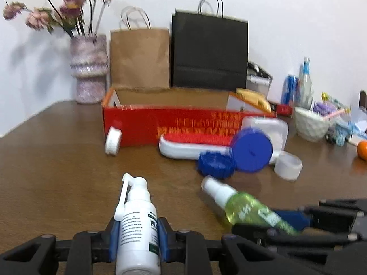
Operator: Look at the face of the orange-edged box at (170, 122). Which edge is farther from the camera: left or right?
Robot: the right edge
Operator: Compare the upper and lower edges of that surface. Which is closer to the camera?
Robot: the upper edge
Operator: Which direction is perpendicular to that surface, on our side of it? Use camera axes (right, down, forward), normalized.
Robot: [0.23, 0.40, -0.89]
